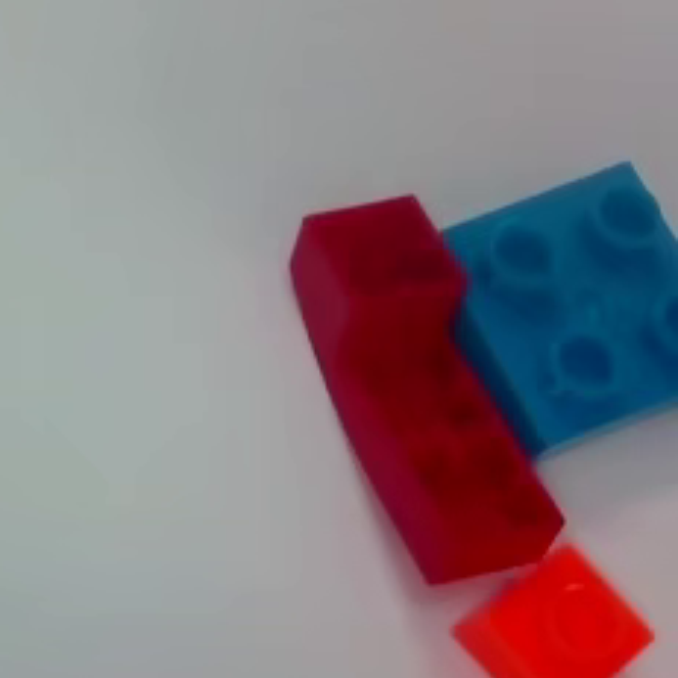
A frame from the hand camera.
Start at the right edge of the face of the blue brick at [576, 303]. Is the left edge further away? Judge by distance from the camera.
nope
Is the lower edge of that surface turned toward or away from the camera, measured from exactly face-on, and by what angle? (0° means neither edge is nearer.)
24° toward the camera
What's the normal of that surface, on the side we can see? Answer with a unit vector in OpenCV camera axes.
x=0.38, y=-0.35, z=-0.86
